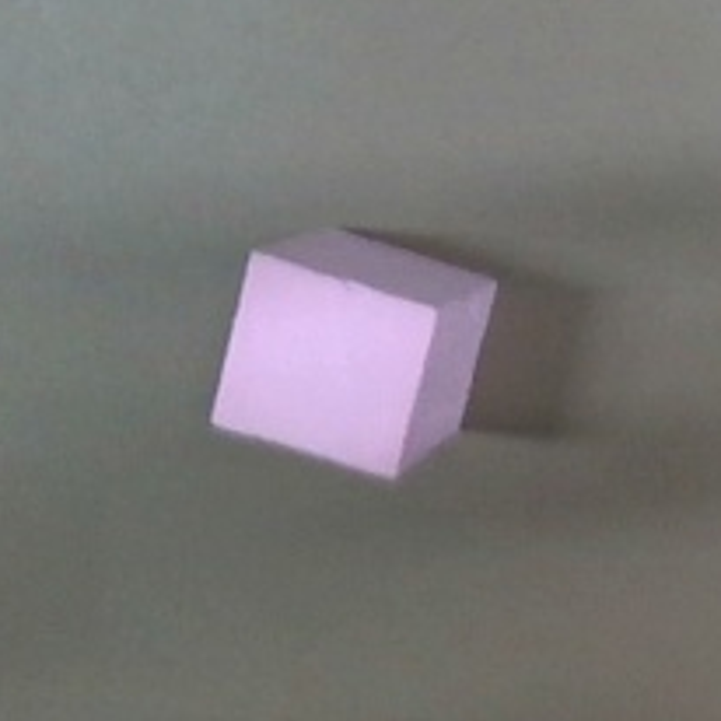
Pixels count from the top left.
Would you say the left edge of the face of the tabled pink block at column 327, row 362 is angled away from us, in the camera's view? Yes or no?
Yes

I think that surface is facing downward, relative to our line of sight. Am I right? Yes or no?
Yes

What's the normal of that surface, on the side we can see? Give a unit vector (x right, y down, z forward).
x=-0.36, y=0.21, z=-0.91

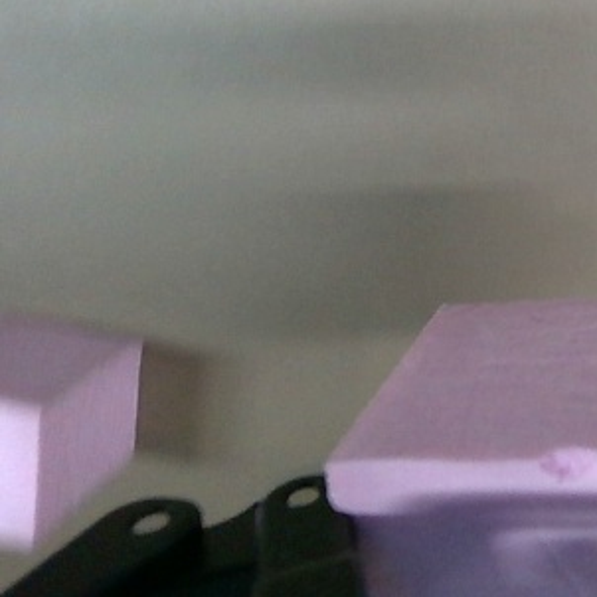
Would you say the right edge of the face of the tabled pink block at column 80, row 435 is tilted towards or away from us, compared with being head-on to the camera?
Away from us

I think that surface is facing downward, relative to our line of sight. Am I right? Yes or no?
Yes

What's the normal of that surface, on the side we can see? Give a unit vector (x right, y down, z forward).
x=0.92, y=0.18, z=-0.36

